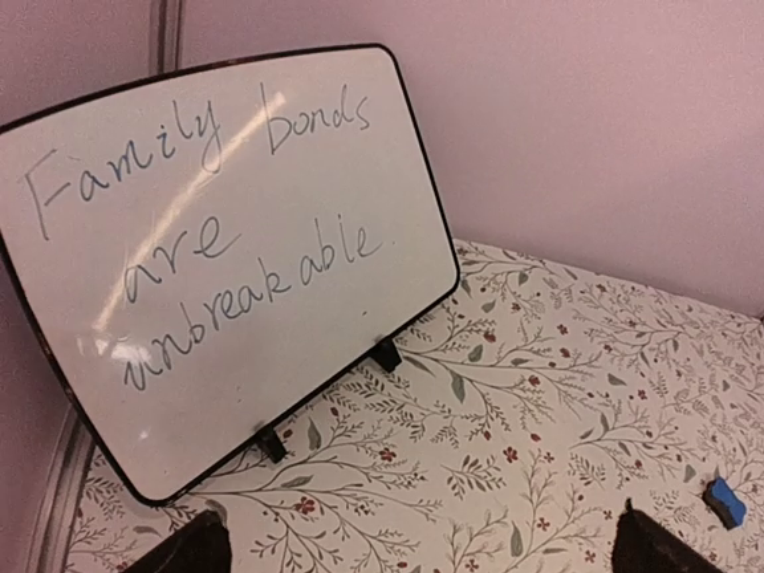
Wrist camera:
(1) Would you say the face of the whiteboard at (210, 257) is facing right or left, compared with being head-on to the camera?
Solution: Right
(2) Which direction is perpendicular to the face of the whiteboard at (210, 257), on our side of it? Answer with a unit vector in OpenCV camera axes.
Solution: [0.68, 0.00, -0.74]
